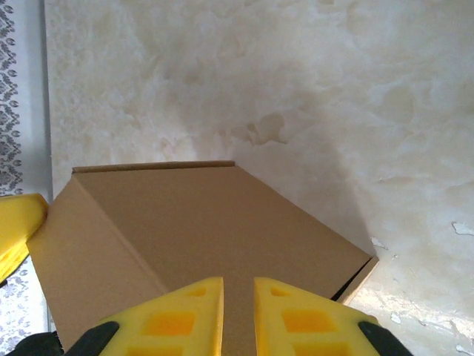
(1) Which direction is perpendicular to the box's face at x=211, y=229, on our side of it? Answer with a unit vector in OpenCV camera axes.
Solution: (0.35, -0.87, -0.35)
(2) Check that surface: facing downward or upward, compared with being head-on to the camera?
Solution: up
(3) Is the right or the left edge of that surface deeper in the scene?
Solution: right
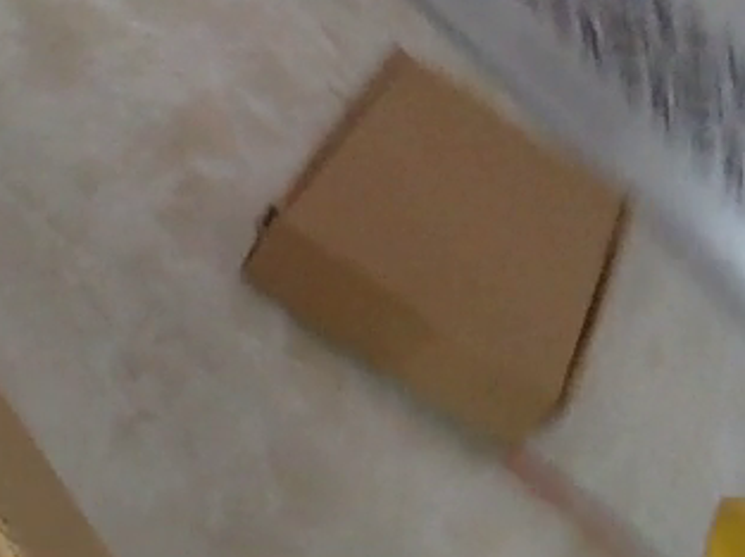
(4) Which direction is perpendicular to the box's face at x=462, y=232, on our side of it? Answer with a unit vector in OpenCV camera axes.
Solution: (0.38, -0.54, -0.75)
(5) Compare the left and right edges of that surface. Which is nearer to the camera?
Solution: left
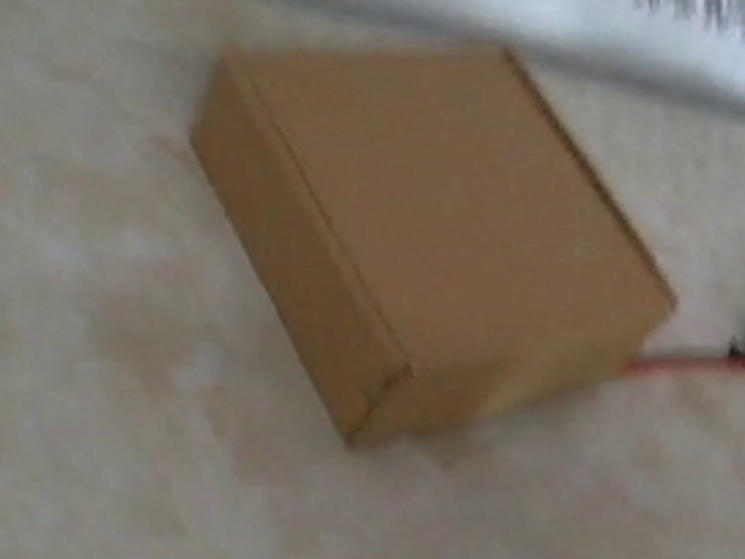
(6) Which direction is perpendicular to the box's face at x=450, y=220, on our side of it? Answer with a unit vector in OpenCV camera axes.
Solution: (0.41, -0.59, -0.69)
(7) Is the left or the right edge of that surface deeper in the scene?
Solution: right
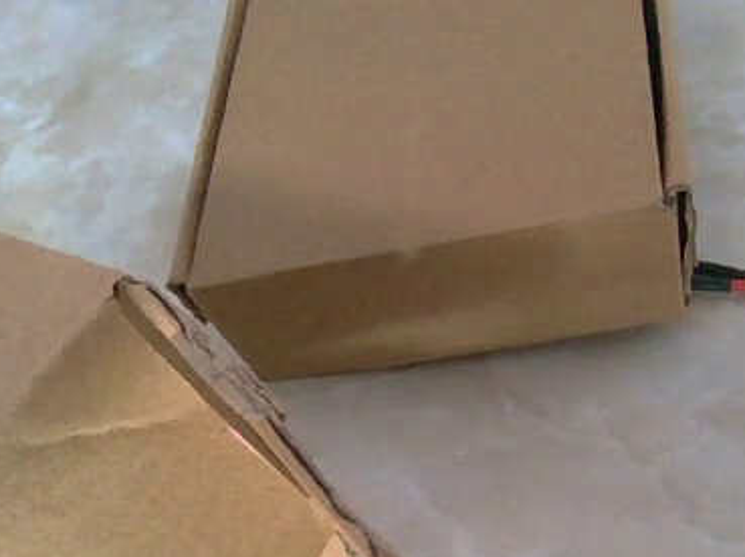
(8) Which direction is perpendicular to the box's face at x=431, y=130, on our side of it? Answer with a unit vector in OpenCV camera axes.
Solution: (-0.37, -0.60, -0.71)
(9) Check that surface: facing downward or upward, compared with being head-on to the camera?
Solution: up
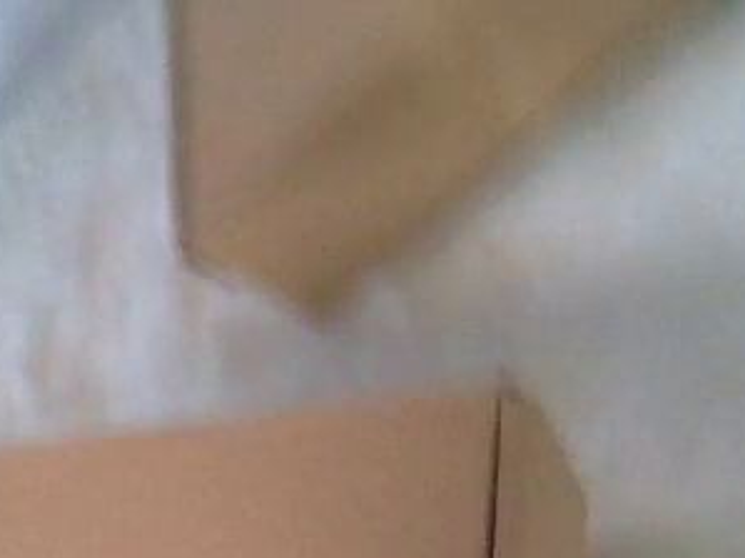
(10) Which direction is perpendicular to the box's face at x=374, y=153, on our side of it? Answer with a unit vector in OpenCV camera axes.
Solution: (0.09, 0.73, -0.68)
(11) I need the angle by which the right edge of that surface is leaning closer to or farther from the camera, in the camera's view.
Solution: farther by 7°
